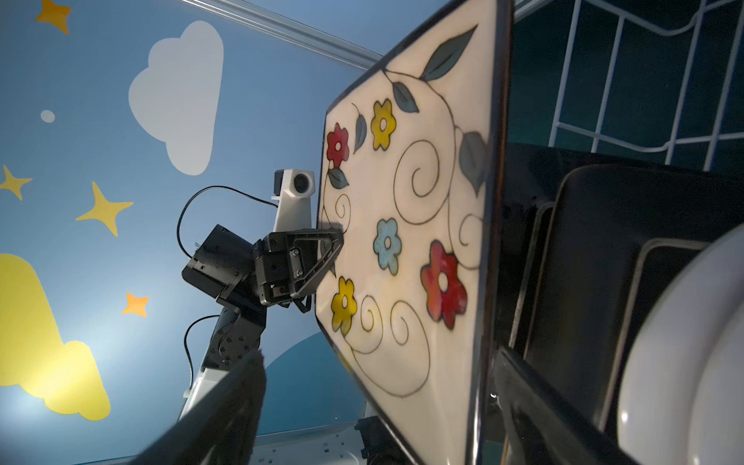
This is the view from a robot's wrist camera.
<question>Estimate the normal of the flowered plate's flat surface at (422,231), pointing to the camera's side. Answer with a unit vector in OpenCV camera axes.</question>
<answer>[-0.87, -0.02, -0.49]</answer>
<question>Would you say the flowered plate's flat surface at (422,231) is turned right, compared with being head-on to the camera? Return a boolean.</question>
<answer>false</answer>
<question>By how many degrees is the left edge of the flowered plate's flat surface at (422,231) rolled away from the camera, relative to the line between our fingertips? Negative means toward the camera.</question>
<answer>61</answer>
